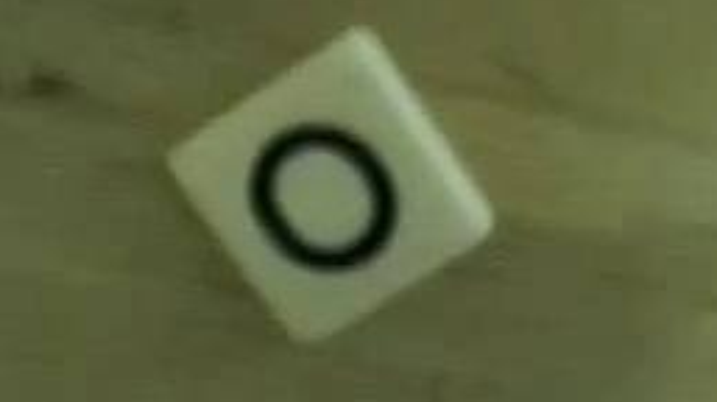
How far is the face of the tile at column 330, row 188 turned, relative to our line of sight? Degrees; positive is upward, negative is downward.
-15
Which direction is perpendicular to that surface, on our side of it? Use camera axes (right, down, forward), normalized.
[-0.09, 0.27, -0.96]
